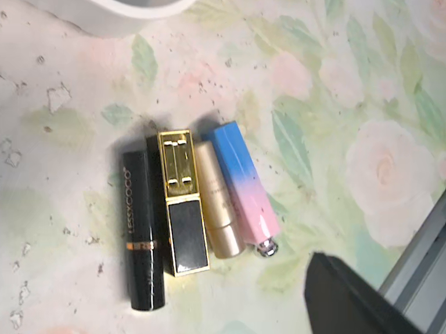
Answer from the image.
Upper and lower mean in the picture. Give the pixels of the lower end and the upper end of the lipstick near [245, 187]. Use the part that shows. [268, 256] and [223, 125]
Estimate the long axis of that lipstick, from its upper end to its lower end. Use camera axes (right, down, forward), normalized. [0.32, 0.93, 0.18]
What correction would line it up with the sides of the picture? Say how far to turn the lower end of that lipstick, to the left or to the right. Turn it 19 deg to the left
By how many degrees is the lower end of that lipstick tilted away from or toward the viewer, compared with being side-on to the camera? 14 deg away from the viewer
